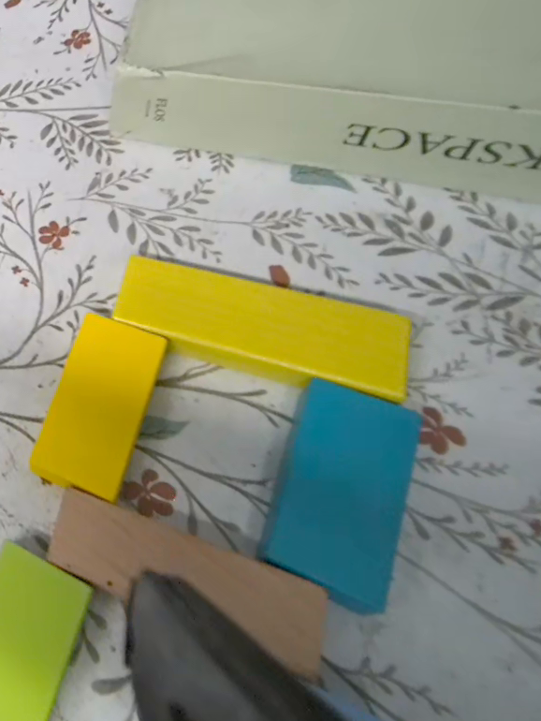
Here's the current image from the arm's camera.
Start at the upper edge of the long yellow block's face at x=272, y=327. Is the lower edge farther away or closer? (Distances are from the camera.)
Closer.
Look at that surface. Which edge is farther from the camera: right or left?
Right.
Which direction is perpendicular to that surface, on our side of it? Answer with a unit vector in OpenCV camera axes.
x=0.24, y=-0.40, z=-0.88
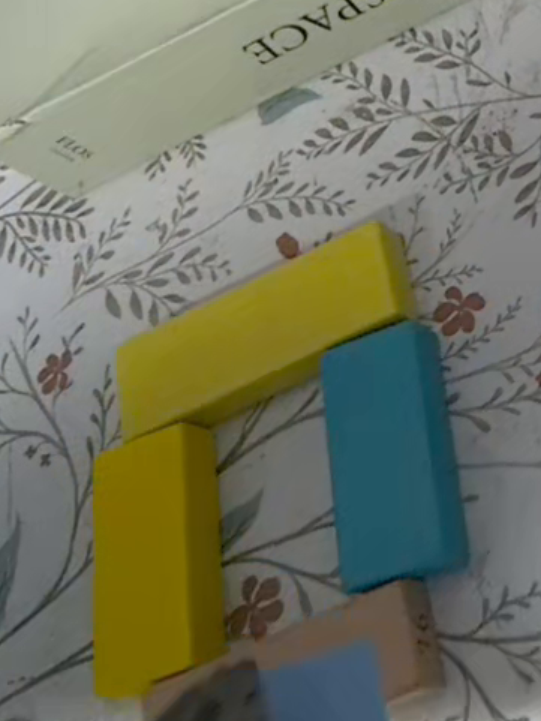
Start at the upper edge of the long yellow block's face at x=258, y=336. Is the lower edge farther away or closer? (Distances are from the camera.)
Closer.
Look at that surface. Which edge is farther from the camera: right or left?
Left.
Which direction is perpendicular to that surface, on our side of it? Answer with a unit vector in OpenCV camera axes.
x=-0.57, y=-0.24, z=-0.79
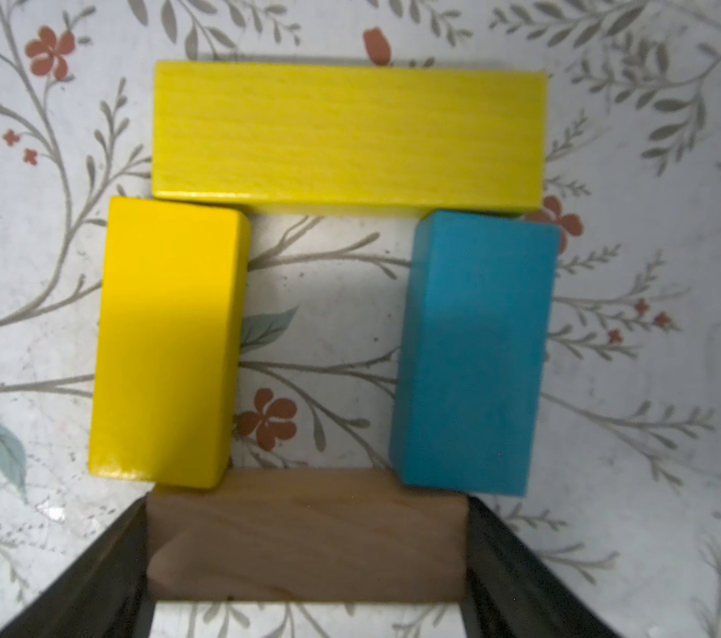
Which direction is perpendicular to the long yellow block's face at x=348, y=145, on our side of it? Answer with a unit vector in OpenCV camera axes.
x=0.14, y=0.07, z=-0.99
